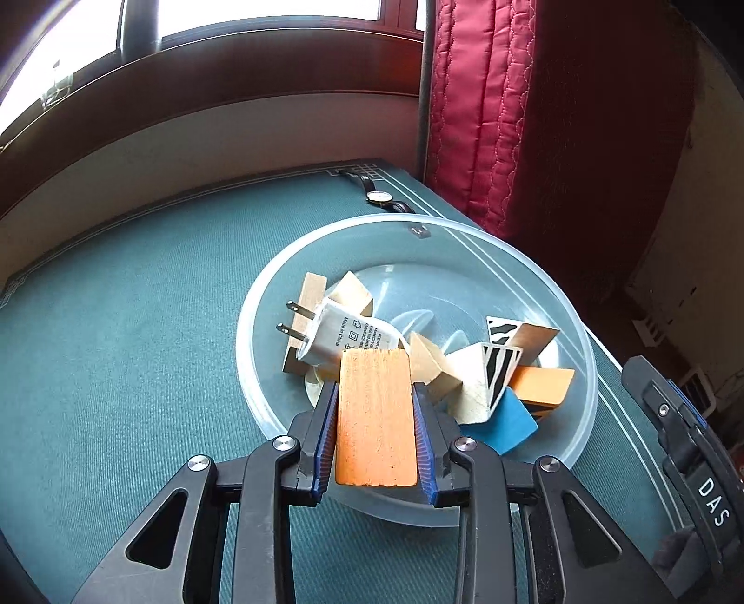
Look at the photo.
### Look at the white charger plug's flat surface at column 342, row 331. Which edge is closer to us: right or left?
The left edge

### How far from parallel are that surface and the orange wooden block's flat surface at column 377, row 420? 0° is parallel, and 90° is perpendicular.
43°

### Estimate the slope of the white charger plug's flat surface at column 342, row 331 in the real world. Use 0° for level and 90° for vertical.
40°

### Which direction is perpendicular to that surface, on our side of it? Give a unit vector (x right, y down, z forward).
[0.40, -0.13, -0.90]

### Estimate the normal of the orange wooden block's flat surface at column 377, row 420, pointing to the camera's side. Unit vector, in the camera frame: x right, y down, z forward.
[-0.02, -0.70, -0.71]

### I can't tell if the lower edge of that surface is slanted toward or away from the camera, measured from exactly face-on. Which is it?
Toward the camera

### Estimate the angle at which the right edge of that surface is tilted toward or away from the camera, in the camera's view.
0°

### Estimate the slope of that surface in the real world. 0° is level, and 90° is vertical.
6°

